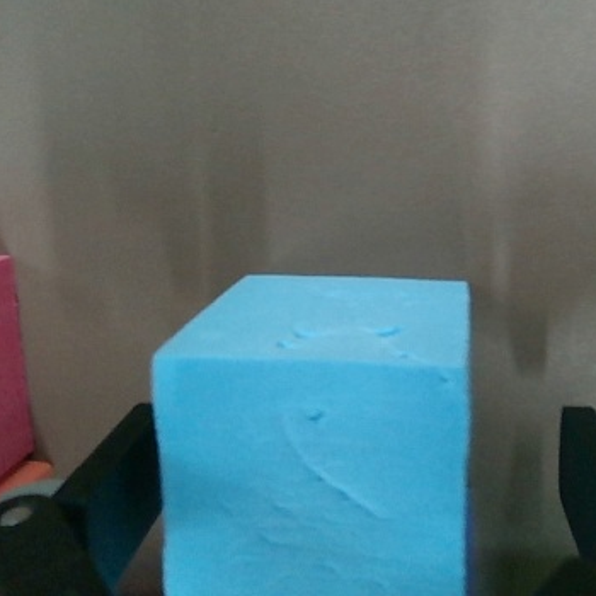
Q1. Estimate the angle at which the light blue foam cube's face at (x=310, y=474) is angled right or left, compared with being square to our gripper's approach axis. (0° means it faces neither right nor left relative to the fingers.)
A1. left by 4°

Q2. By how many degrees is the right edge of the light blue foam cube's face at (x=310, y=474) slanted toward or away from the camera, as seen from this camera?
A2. toward by 13°

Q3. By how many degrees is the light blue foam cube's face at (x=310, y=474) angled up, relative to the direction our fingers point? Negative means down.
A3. -4

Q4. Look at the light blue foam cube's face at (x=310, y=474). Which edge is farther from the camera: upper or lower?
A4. lower

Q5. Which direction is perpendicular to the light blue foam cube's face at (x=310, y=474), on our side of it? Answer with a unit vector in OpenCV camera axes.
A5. (-0.23, 0.30, -0.93)

